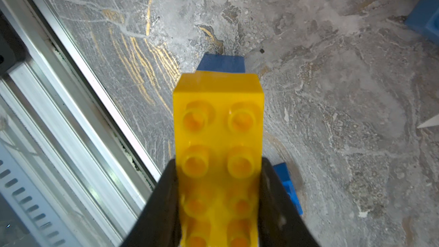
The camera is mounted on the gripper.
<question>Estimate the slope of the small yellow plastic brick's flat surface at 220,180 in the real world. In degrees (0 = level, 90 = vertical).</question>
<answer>7 degrees.</answer>
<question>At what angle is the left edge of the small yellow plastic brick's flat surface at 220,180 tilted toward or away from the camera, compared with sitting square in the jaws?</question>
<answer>1 degree away.</answer>
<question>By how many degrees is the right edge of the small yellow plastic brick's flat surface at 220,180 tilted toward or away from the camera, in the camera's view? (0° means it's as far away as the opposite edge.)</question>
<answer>1 degree toward.</answer>
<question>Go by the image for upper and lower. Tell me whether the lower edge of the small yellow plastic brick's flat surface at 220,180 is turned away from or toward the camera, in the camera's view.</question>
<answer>Away.</answer>
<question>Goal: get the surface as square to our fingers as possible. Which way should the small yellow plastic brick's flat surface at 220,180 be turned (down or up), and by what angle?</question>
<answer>Turn it 20 degrees down.</answer>
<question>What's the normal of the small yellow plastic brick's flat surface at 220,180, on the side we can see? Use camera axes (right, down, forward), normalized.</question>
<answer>x=-0.02, y=0.41, z=-0.91</answer>
